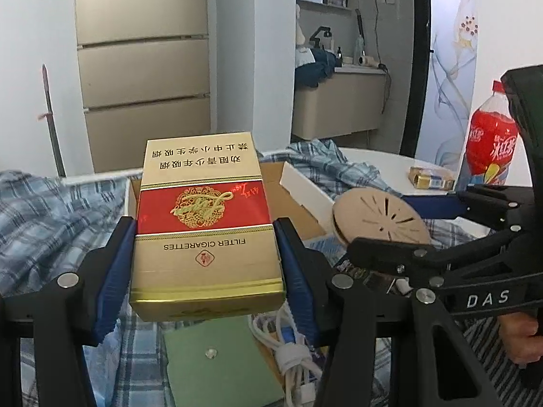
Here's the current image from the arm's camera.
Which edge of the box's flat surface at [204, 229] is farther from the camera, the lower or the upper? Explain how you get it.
Normal (right, down, forward): x=0.11, y=-0.58, z=-0.81
Result: upper
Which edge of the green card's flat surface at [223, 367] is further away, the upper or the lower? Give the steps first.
Normal (right, down, forward): x=-0.13, y=-0.85, z=-0.51
Result: upper
